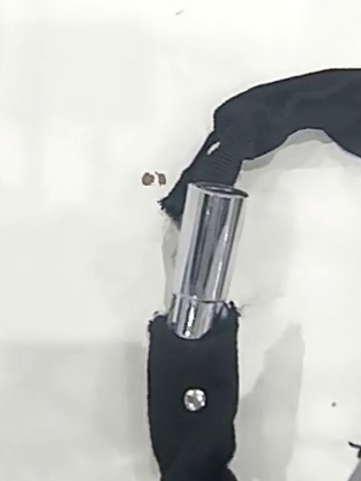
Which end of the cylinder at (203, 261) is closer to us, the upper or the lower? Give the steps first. Ends: upper (217, 184); lower (188, 339)
Axis, lower to upper (right, down, forward): [0.17, -0.95, -0.26]
Result: Upper.
